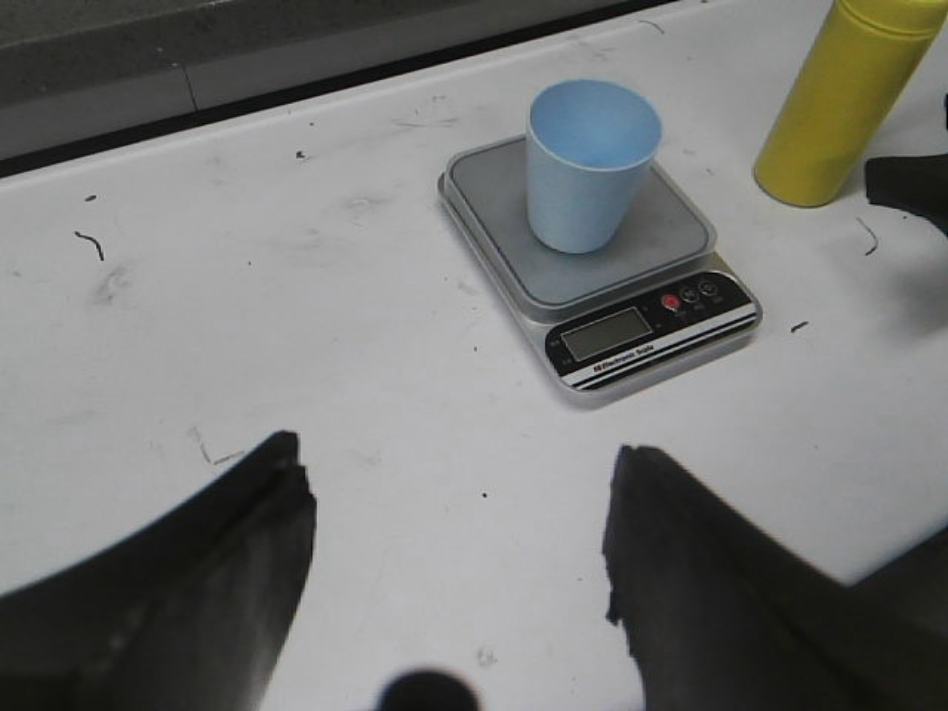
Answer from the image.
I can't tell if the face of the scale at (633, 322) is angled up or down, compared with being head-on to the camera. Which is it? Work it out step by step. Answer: Normal (right, down, forward): [0.12, -0.46, -0.88]
Result: up
